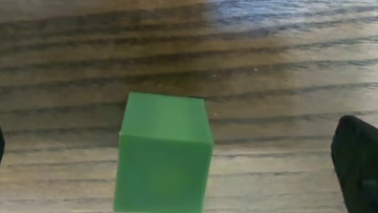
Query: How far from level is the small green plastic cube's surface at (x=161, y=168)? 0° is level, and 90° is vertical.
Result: 2 degrees
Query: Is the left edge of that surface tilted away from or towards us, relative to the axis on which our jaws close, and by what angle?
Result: towards by 1 degree
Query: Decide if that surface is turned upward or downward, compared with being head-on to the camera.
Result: down
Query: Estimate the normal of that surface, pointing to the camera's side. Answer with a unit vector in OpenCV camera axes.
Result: [0.07, 0.42, -0.91]
